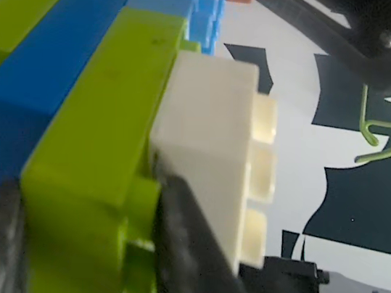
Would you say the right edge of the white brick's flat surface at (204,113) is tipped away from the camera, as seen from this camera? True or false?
true
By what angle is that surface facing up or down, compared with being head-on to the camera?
up by 48°
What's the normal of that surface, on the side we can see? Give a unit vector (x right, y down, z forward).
(0.13, -0.70, -0.70)
